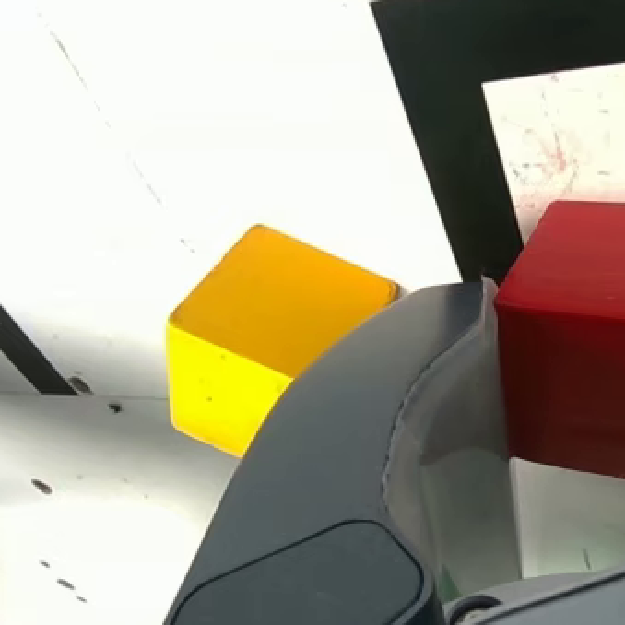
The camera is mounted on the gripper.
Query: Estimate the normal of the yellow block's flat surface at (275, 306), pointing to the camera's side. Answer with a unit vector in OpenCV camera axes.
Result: [0.04, -0.64, -0.77]
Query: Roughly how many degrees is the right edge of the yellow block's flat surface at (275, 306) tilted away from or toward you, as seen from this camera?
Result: 0°
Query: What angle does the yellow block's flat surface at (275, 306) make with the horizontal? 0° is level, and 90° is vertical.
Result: 86°
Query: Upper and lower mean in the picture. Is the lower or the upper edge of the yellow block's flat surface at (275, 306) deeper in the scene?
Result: the upper edge
